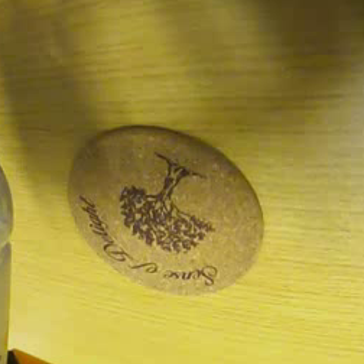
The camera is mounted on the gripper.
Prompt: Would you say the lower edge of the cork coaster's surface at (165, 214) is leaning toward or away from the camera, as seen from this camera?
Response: Away from the camera

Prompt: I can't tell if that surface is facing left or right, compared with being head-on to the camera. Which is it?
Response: Left

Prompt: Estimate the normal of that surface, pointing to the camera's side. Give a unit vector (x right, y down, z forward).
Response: (-0.38, 0.54, -0.75)

